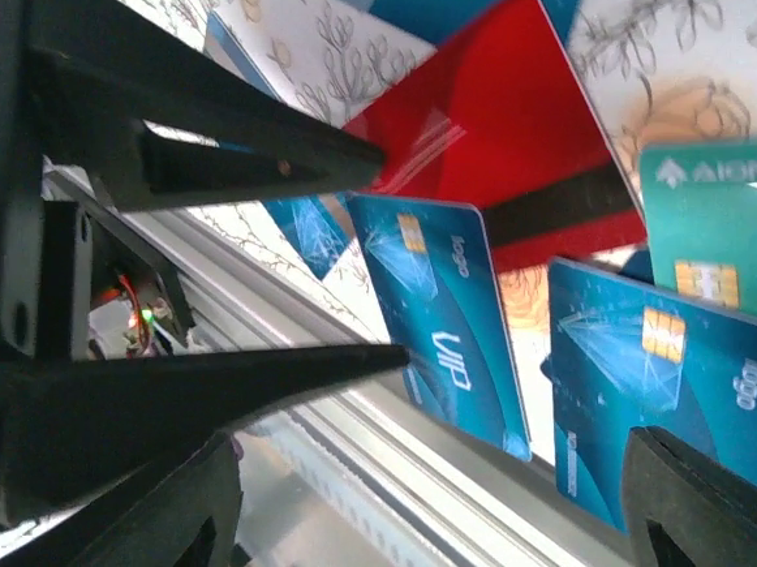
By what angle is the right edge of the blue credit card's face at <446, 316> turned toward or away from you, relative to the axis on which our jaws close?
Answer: toward me by 41°
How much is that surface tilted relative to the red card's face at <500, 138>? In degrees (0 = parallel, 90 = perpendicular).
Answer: 0°
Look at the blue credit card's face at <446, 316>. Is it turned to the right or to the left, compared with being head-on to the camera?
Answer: to the left
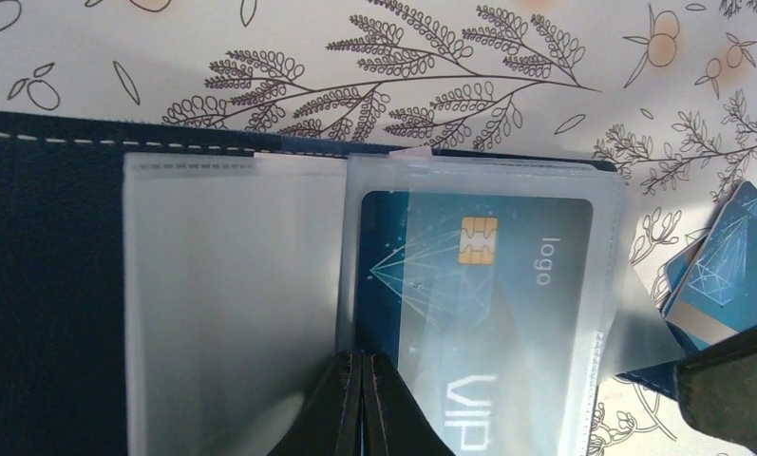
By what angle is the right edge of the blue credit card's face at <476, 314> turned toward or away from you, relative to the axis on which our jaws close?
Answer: away from me by 7°
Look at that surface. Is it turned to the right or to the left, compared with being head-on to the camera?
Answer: to the right
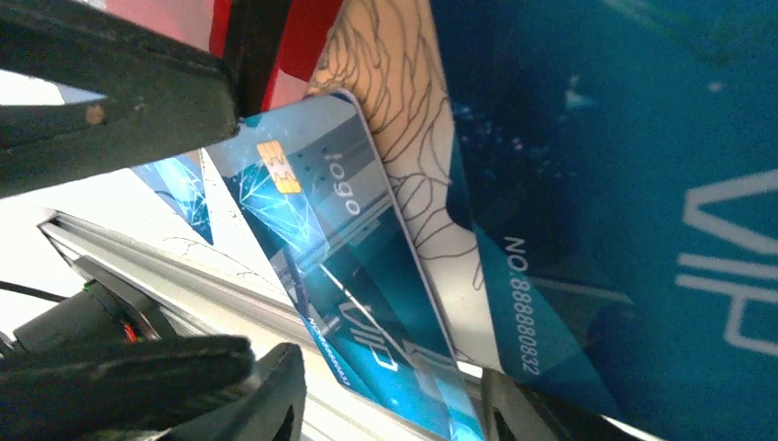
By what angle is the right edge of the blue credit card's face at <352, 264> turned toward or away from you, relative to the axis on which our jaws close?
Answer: toward me by 35°
